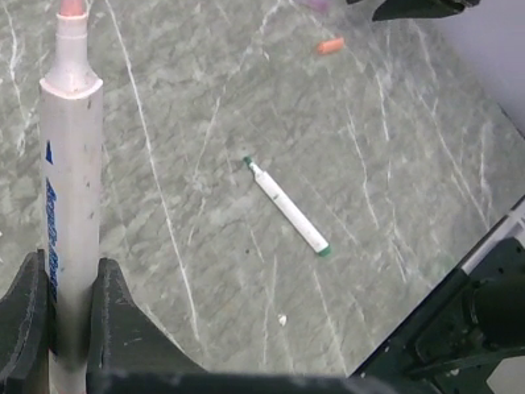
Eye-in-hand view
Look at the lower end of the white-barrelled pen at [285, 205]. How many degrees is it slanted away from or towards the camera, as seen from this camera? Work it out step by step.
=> Ends: lower [327, 254]; upper [245, 158]
Axis, upper to lower (right, down, forward): x=0.63, y=0.77, z=0.10
Result: 8° away from the camera.
